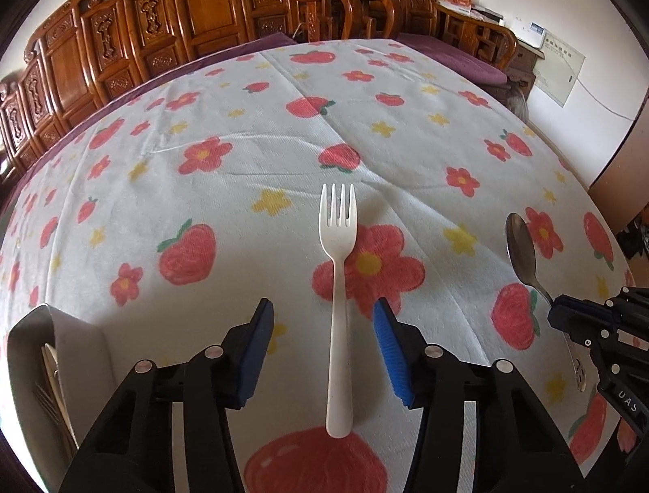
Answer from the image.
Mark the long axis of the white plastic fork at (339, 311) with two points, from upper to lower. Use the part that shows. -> (336, 183) and (339, 438)
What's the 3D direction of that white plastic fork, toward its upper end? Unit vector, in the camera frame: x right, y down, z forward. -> [0.00, -0.89, 0.45]
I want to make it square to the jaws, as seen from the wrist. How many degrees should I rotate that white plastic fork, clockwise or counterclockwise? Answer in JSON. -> {"turn": "none", "degrees": 0}
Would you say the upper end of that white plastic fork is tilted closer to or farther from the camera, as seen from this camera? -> farther
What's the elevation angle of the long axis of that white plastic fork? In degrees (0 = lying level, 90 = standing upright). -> 2 degrees
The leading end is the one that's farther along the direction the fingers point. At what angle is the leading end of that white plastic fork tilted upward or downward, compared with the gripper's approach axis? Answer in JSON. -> {"direction": "up", "degrees": 47}
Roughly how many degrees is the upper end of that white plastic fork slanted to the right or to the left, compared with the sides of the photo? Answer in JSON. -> {"direction": "left", "degrees": 1}
